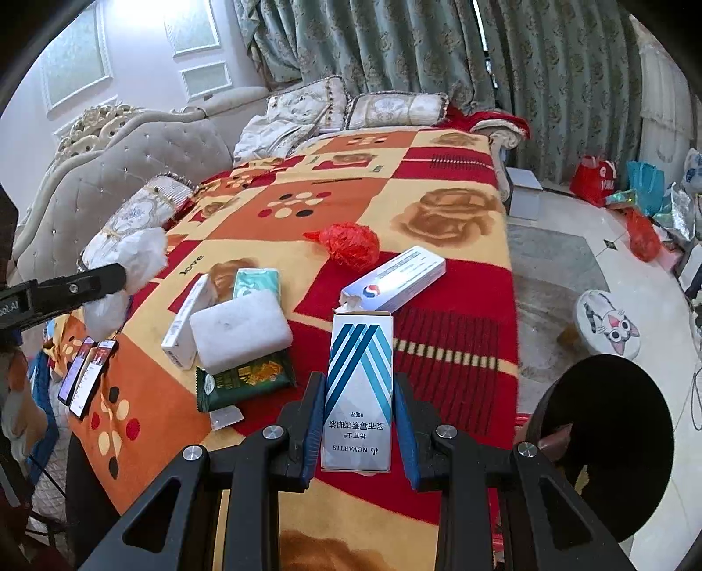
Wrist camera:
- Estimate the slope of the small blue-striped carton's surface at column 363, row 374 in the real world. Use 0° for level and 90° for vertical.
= 12 degrees
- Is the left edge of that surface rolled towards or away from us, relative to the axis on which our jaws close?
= away
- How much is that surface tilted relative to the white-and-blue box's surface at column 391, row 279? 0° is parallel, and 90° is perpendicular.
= 11 degrees
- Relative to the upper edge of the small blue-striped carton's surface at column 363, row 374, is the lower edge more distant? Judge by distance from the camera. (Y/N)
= N
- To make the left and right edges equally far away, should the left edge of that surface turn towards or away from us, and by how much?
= turn it towards us by 7 degrees
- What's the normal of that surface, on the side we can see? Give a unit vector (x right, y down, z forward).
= x=-0.16, y=-0.58, z=-0.80
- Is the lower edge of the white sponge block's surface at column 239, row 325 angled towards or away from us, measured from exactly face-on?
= towards
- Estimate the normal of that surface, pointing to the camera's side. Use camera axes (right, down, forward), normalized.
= x=0.06, y=-0.33, z=-0.94
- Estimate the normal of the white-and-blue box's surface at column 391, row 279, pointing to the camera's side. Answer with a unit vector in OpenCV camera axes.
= x=-0.18, y=-0.71, z=-0.68
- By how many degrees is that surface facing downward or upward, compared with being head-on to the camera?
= up by 47 degrees
